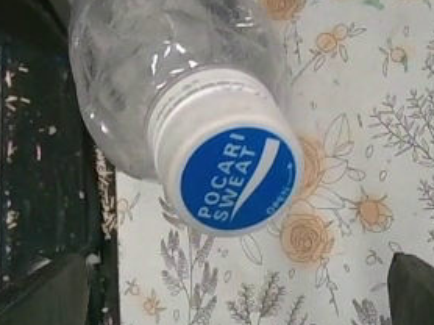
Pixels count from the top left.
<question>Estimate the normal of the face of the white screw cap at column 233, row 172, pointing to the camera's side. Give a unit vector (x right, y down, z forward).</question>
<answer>[0.23, 0.48, -0.85]</answer>
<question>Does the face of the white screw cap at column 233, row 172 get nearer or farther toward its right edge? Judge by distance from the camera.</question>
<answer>farther</answer>
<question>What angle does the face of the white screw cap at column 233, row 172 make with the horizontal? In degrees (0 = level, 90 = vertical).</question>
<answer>56°</answer>
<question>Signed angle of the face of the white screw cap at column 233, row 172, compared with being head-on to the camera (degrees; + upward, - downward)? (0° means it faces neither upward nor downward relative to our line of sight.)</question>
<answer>-30</answer>
